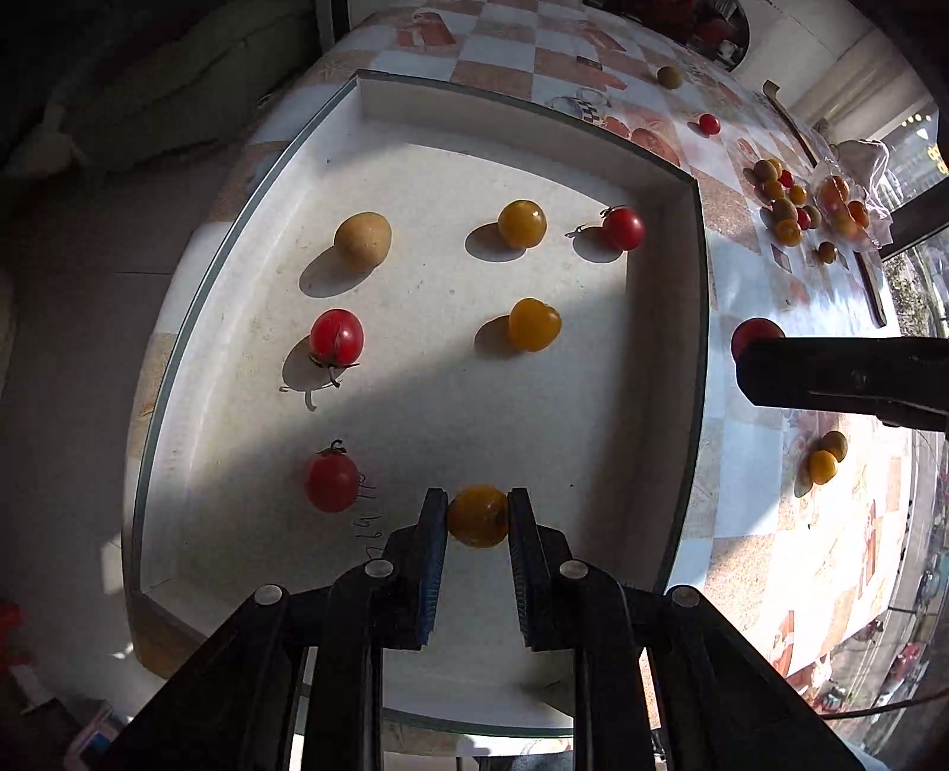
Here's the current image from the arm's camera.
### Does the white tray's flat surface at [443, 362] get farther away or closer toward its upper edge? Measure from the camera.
Farther away.

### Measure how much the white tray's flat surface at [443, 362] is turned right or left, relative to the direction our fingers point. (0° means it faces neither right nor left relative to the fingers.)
8 degrees right.

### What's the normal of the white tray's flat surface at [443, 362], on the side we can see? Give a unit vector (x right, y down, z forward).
(0.12, -0.21, -0.97)

